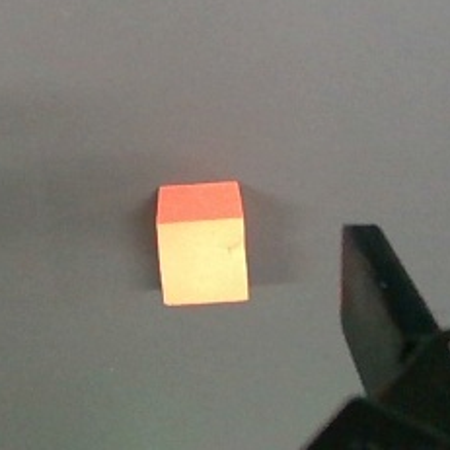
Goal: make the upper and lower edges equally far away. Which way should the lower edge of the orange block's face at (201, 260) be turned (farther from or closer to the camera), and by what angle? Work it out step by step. Normal (right, down, forward): x=0.06, y=0.45, z=-0.89
Result: Turn it closer to the camera by 29°.
